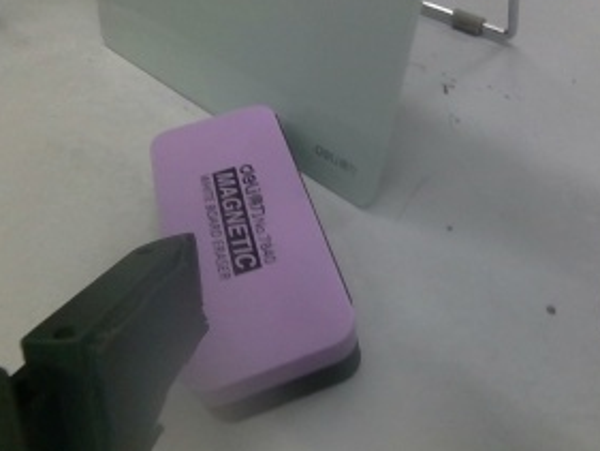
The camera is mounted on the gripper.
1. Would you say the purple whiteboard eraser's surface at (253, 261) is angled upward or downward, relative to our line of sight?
Up
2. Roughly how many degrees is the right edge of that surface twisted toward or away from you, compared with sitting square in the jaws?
4 deg toward
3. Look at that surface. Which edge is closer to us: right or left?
Right
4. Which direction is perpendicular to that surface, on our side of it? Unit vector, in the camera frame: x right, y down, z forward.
[-0.17, -0.59, -0.79]
